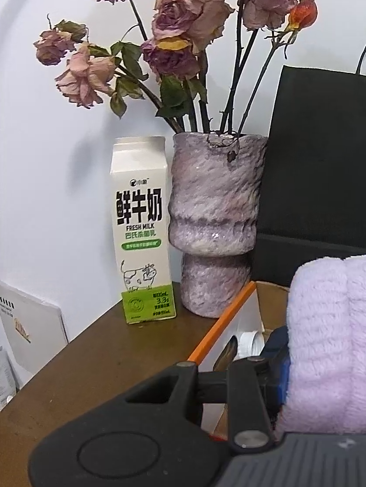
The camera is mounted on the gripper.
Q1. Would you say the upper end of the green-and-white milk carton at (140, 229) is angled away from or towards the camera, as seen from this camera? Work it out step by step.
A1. Ends: upper (139, 136); lower (151, 321)
Axis, lower to upper (right, down, forward): (-0.06, -0.96, -0.27)
Result: towards

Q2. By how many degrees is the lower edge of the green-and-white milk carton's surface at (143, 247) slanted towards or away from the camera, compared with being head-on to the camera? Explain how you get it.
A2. Normal (right, down, forward): (0.15, 0.28, -0.95)
Result: 17 degrees away

